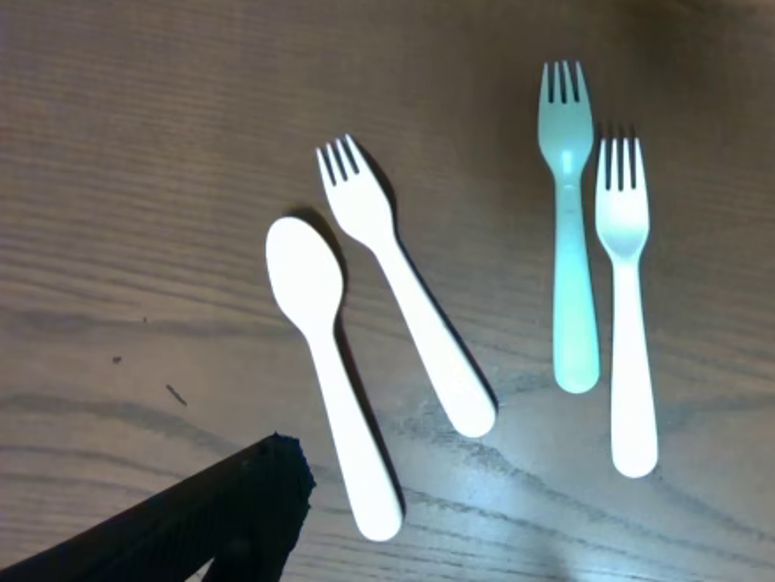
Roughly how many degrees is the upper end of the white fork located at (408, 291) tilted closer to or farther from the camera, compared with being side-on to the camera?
Farther by 3°.

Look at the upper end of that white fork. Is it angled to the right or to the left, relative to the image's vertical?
Left.

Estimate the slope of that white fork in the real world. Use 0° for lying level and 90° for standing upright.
2°.

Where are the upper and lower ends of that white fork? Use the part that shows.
(327, 143) and (485, 433)

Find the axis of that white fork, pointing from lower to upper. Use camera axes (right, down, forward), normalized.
(-0.47, -0.88, 0.07)

